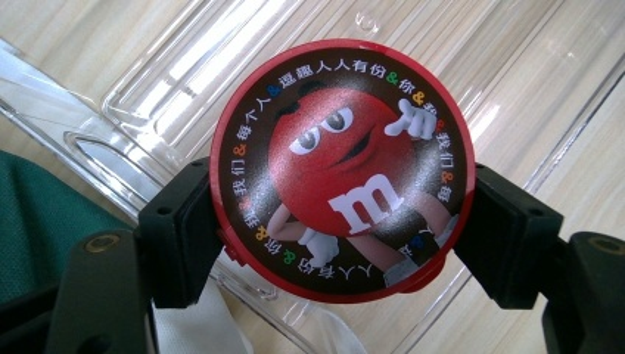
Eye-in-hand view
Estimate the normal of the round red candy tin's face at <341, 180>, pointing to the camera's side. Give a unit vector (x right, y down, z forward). (0.00, -0.01, -1.00)
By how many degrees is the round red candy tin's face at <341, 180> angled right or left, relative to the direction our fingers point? 0 degrees
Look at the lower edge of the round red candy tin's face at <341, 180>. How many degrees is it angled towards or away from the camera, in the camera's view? 0 degrees
